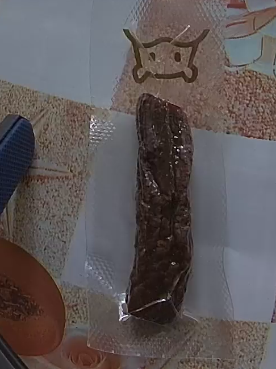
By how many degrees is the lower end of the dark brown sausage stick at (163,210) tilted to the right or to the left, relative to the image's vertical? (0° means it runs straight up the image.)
1° left
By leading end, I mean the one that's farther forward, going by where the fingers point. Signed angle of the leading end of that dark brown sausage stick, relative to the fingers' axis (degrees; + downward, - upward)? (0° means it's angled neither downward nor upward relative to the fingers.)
-40
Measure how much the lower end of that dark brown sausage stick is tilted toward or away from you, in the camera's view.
4° toward
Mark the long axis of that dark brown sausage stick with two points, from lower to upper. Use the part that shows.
(162,324) and (165,94)
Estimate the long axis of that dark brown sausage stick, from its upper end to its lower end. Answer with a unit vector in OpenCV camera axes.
x=-0.05, y=0.99, z=-0.14
